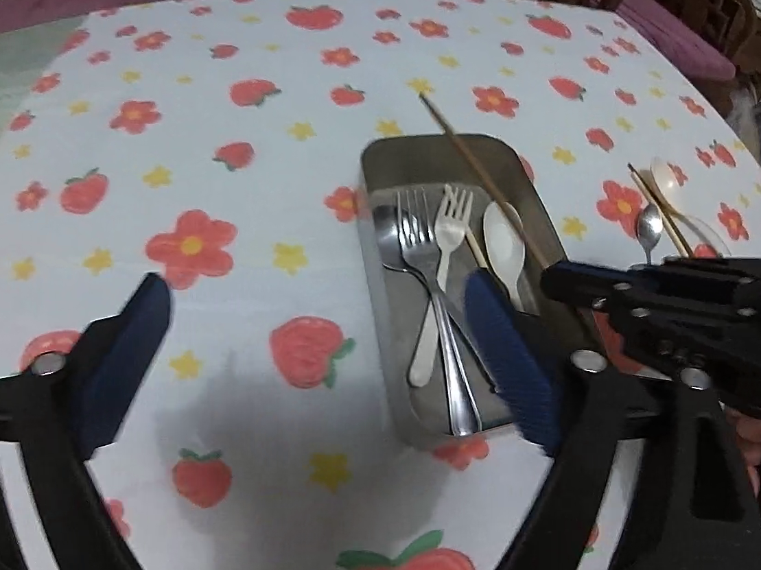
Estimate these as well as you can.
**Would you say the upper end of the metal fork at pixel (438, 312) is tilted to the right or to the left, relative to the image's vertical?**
To the left.

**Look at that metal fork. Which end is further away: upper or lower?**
The upper end.

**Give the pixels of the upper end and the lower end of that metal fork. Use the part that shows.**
(401, 190) and (471, 434)

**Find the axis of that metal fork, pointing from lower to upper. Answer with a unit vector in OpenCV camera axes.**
x=-0.20, y=-0.86, z=0.46

